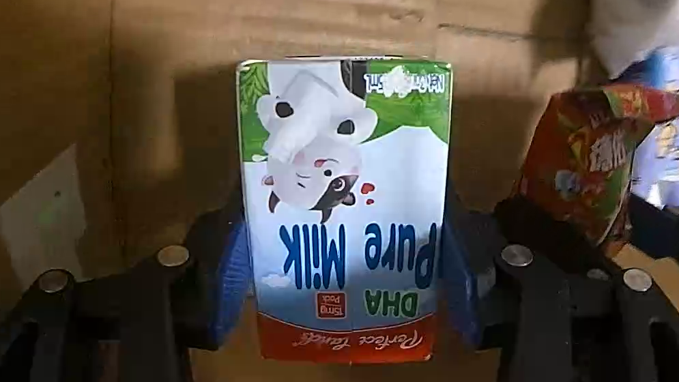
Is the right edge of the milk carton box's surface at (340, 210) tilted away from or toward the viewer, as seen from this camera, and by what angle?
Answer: 2° toward.
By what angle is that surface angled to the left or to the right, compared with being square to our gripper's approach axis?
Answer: 3° left.
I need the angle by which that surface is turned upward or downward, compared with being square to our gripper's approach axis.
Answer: 11° up.
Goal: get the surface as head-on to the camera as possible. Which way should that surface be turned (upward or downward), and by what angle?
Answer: Turn it 24° up.
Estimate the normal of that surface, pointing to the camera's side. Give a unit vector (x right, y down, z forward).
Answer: [-0.03, 0.37, -0.93]
